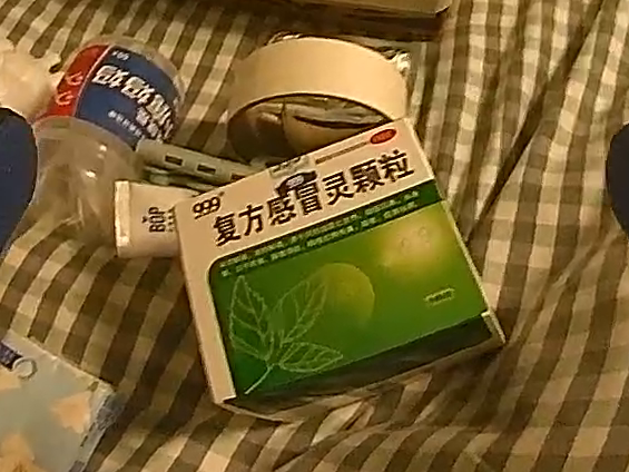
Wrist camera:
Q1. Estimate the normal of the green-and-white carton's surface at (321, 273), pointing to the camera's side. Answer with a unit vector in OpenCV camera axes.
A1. x=-0.29, y=-0.30, z=-0.91

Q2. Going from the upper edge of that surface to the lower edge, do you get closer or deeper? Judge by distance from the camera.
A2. Closer

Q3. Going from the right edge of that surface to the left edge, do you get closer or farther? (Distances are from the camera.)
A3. Farther

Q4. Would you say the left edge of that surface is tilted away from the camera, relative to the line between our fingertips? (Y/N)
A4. Y

